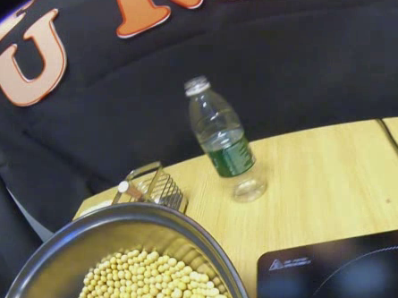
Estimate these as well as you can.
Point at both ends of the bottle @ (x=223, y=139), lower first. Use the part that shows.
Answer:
(x=254, y=200) and (x=193, y=78)
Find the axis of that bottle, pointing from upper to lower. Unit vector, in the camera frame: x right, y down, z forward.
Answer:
(0.44, 0.87, 0.24)
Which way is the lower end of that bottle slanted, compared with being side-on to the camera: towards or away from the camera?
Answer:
away from the camera
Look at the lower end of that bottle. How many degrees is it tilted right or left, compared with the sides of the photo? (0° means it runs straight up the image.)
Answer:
27 degrees right
